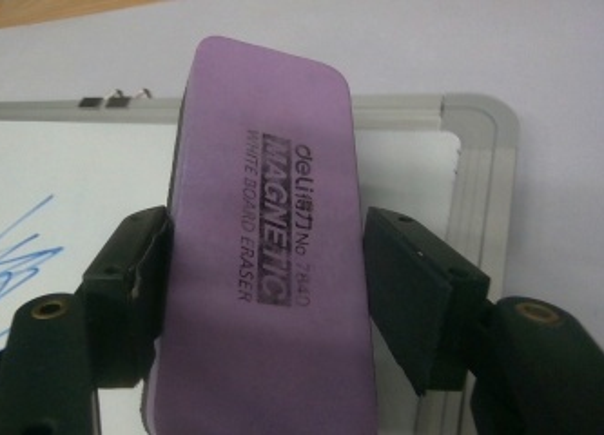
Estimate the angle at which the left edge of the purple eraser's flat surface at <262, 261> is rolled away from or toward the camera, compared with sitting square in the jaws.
10° toward the camera
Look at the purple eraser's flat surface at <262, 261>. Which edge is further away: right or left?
the right edge
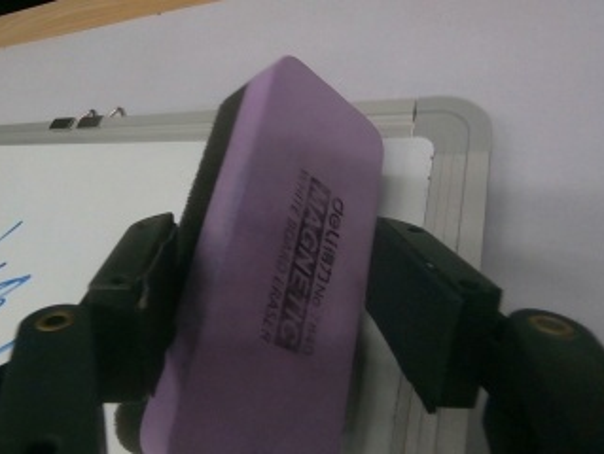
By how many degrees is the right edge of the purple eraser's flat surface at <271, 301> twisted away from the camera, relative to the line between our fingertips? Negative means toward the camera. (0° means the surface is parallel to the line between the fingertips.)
27
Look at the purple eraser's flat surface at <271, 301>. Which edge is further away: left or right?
the right edge
